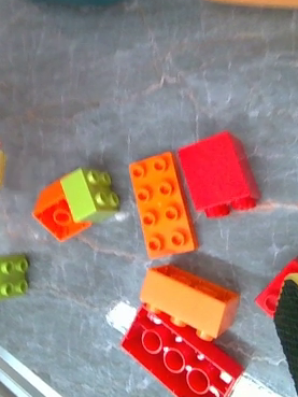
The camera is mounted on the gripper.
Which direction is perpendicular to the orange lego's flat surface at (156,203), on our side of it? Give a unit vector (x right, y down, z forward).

(-0.40, -0.05, -0.92)

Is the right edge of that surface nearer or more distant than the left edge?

Nearer.

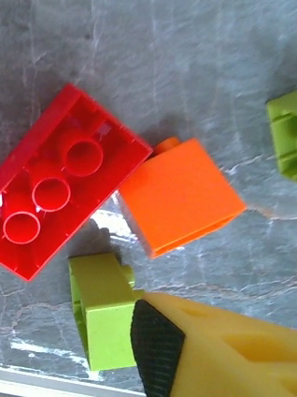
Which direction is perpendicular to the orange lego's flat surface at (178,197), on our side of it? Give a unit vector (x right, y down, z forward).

(0.07, -0.29, -0.95)

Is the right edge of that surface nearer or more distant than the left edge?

More distant.

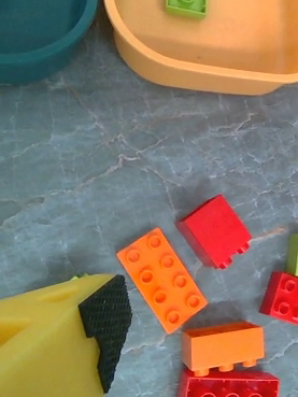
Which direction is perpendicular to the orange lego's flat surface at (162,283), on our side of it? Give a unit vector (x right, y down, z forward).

(0.13, -0.13, -0.98)

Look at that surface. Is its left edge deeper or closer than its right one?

Closer.

